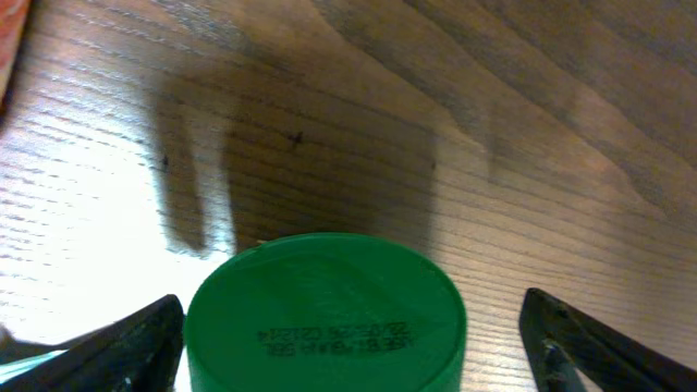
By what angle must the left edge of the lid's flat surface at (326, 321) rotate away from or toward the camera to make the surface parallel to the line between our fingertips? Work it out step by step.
Normal (right, down, forward): [0.02, -0.90, -0.43]
Line between the fingertips: [1.00, 0.01, 0.00]
Result: Turn it away from the camera by 1°
